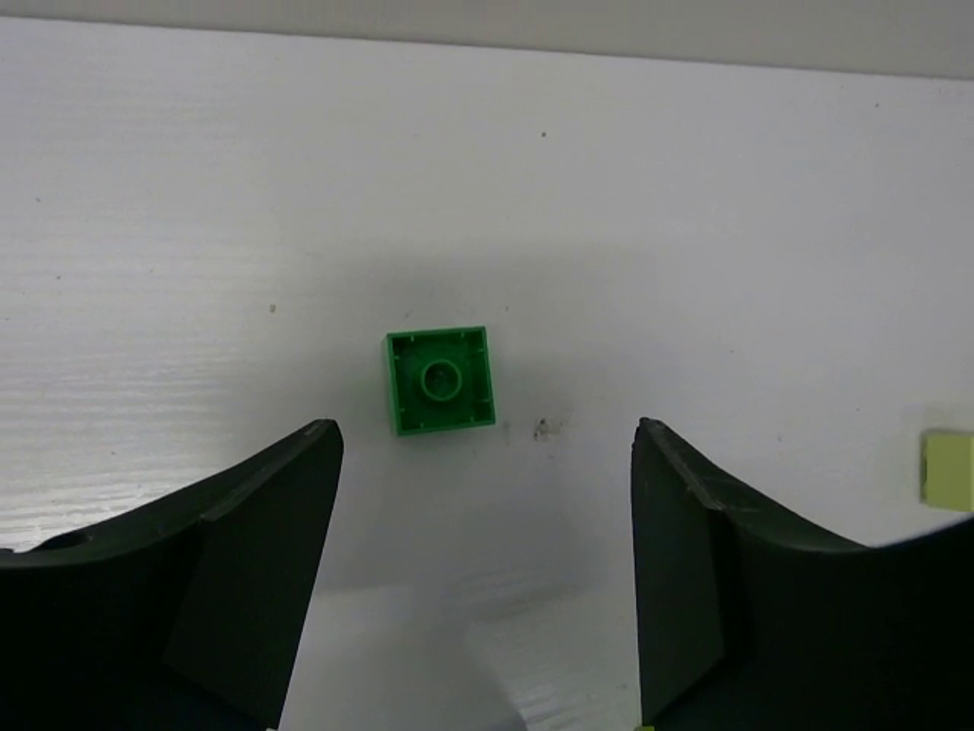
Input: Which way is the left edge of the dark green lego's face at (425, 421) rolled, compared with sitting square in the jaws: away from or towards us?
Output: towards
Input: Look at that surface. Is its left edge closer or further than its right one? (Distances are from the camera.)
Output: closer
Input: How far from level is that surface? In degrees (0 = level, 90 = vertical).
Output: 1 degree
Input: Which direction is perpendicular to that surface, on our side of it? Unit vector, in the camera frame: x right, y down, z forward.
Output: [0.29, -0.11, -0.95]
